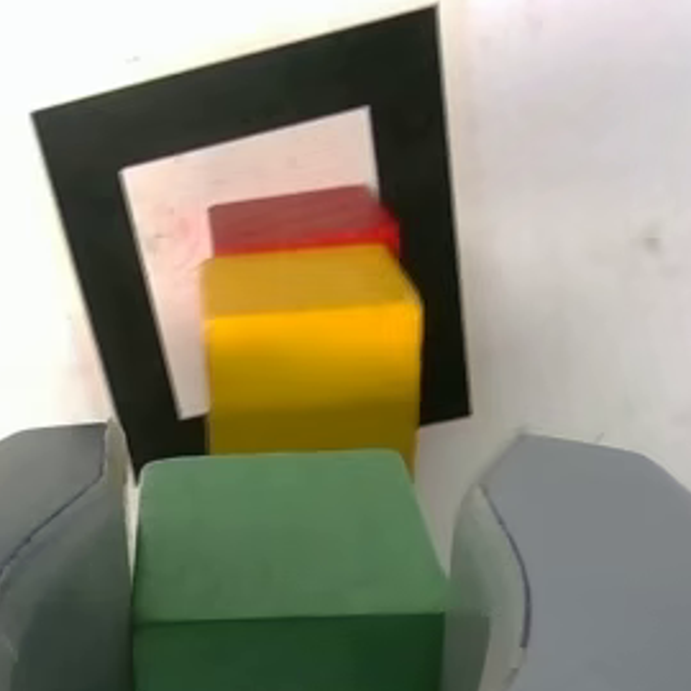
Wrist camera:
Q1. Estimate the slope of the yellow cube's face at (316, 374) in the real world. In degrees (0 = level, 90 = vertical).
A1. 5°

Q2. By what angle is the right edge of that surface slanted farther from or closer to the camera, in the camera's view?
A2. farther by 5°

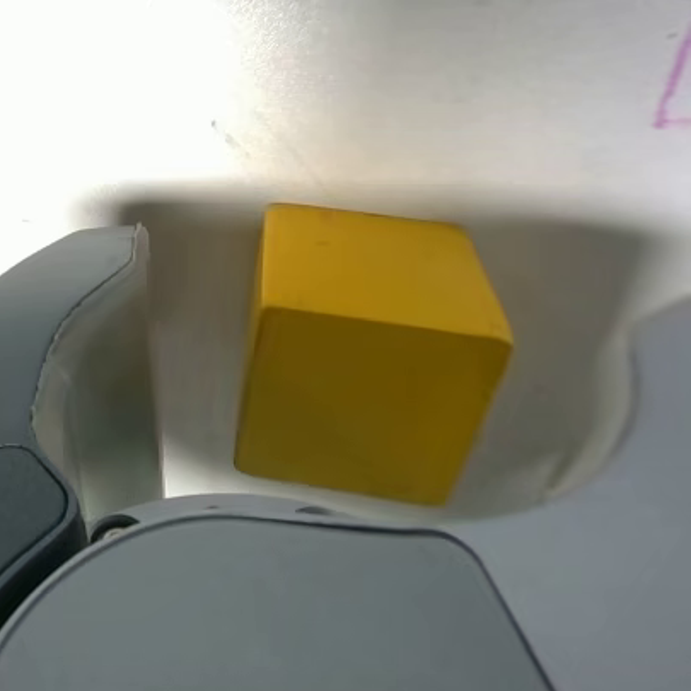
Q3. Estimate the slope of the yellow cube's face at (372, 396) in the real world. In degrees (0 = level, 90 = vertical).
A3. 2°

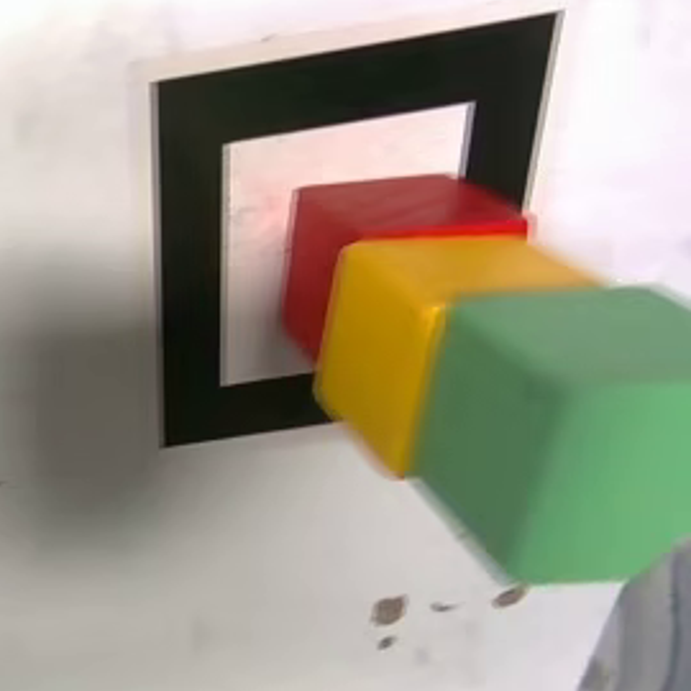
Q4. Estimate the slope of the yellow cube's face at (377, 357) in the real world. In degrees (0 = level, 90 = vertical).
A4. 89°

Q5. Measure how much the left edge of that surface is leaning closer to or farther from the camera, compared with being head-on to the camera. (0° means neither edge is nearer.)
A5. farther by 65°

